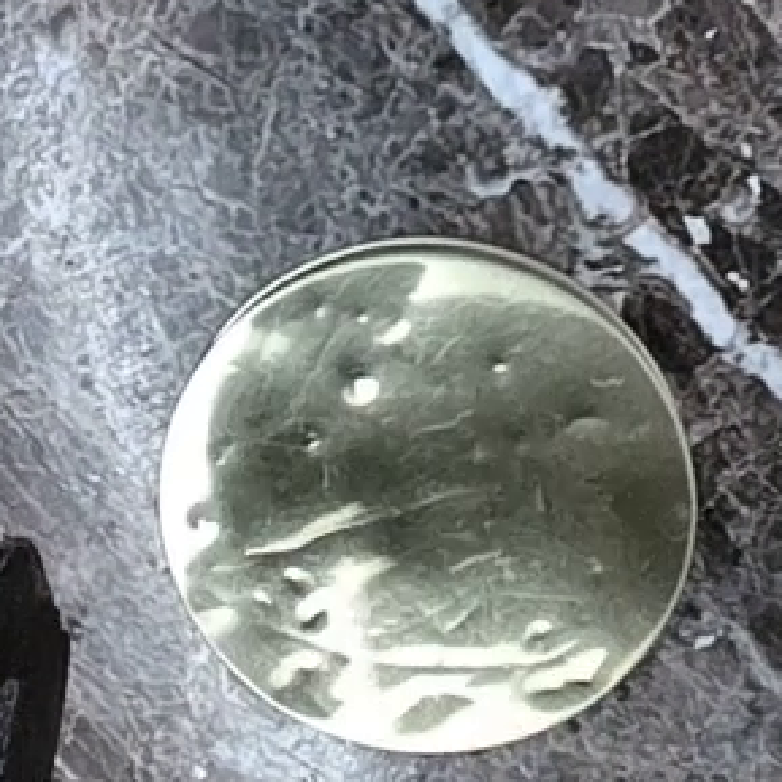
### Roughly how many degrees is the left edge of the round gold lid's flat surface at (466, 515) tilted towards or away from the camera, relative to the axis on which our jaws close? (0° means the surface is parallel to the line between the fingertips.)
2° away

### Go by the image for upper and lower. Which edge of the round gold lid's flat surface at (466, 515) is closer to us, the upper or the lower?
upper

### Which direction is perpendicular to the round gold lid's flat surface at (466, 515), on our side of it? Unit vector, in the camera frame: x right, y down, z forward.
(-0.10, 0.17, -0.98)

